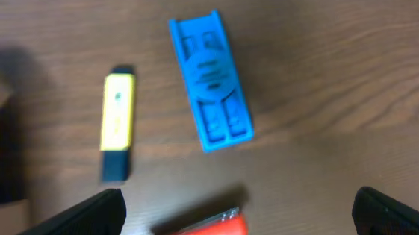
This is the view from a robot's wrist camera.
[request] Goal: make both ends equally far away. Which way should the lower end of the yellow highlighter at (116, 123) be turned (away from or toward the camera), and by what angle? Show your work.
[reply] Ends: lower (114, 181); upper (119, 66)
Axis, upper to lower (right, down, forward): [0.00, 0.99, -0.13]
Result: Turn it 6 degrees away from the camera
